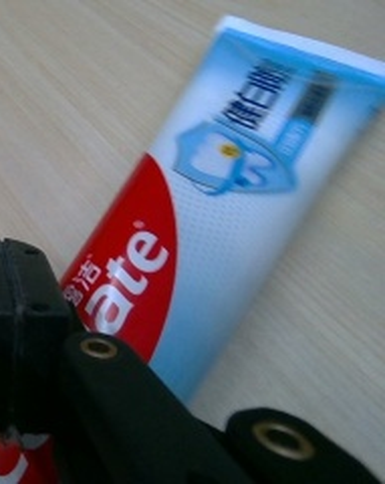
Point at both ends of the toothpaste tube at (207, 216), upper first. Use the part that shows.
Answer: (325, 38) and (114, 357)
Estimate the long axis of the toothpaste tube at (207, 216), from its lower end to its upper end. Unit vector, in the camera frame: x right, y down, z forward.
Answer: [0.45, -0.78, 0.44]
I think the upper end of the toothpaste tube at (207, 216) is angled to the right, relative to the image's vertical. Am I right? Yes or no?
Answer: yes
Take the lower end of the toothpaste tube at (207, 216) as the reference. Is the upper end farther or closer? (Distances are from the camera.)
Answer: farther
